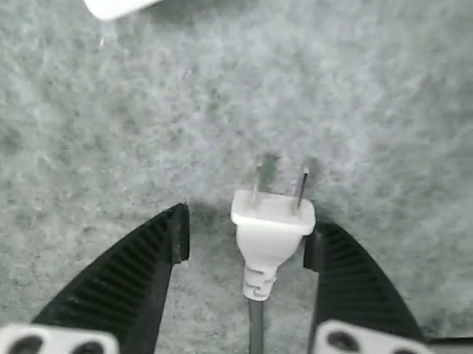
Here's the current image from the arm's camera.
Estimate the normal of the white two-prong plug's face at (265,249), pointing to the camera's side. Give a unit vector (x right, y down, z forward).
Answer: x=-0.08, y=0.59, z=-0.80
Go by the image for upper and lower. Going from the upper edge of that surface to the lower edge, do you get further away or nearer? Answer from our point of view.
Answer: further away
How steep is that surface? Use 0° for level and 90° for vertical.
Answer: 5 degrees
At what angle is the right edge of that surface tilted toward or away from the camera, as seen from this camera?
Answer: toward the camera by 2 degrees
